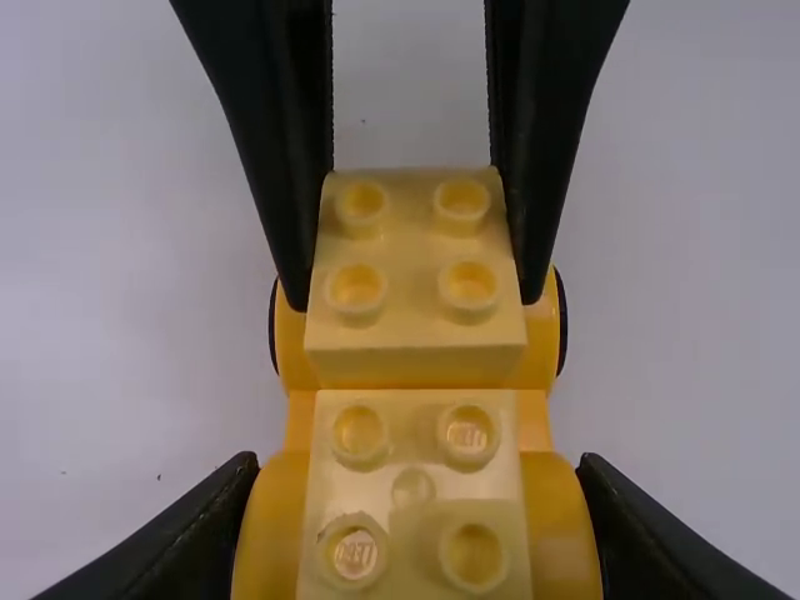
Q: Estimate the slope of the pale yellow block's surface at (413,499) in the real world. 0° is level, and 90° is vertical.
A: 2 deg.
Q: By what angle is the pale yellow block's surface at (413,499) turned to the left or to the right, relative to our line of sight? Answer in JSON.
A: {"direction": "none", "degrees": 0}
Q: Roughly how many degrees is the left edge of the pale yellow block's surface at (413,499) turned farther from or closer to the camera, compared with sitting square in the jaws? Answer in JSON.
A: {"direction": "none", "degrees": 0}
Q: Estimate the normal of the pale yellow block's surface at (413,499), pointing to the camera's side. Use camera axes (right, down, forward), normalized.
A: (-0.03, -0.48, -0.88)
